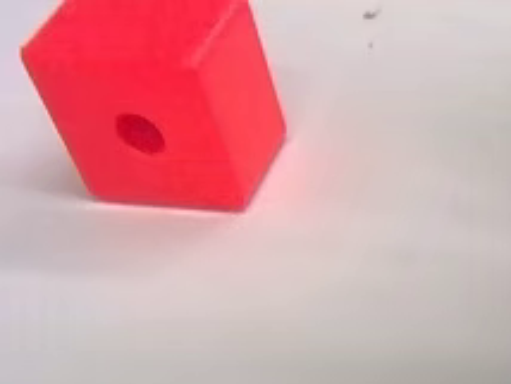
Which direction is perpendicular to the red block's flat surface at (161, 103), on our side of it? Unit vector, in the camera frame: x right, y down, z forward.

(-0.35, 0.58, -0.74)

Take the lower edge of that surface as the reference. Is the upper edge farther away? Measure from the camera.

No

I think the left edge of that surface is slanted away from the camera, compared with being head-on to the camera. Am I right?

Yes

